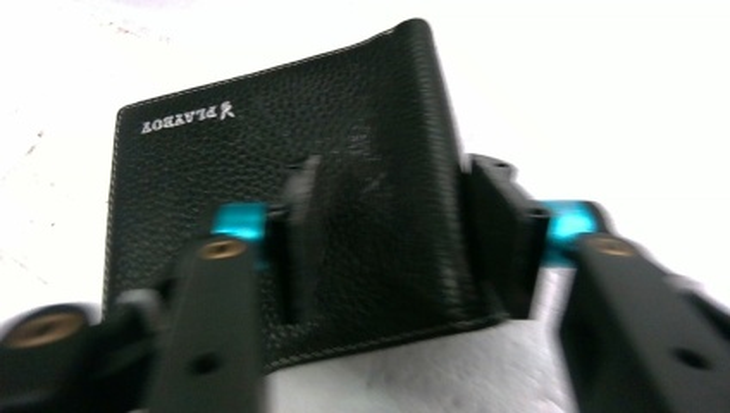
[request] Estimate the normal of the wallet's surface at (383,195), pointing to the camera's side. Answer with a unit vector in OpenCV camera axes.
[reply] (-0.17, -0.32, -0.93)
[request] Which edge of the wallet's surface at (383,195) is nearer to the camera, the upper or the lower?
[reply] lower
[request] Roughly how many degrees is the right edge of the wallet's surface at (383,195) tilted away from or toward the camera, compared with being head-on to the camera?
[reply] 8° toward
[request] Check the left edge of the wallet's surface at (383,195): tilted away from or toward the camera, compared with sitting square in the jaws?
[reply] away
